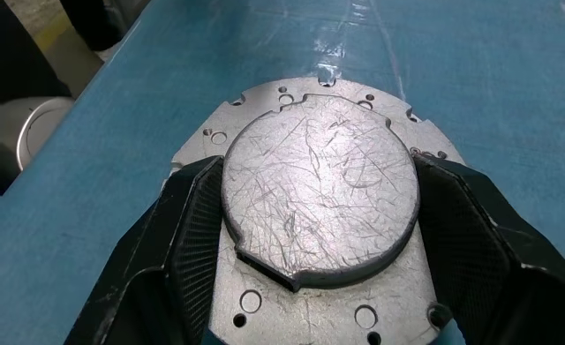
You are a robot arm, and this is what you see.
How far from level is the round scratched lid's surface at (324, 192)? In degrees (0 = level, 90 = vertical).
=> 2°
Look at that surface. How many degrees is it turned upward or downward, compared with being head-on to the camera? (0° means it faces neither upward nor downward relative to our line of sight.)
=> 29° upward
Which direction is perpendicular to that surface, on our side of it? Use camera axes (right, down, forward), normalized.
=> x=-0.03, y=-0.53, z=-0.85
